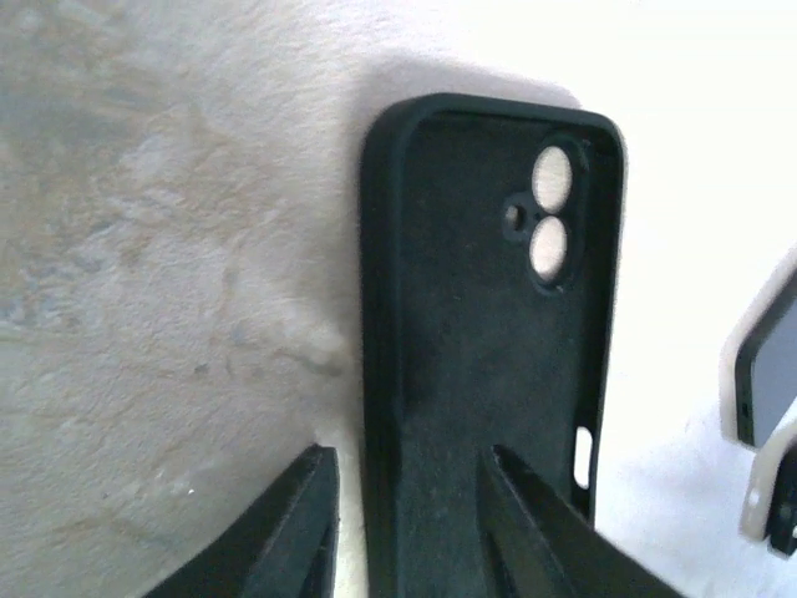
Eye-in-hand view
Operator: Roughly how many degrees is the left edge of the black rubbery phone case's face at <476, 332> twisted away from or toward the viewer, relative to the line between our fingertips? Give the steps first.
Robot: Normal (right, down, forward): [0.60, 0.17, -0.78]
Line between the fingertips: [1.00, -0.01, -0.02]
Result: Toward the viewer by 38 degrees.
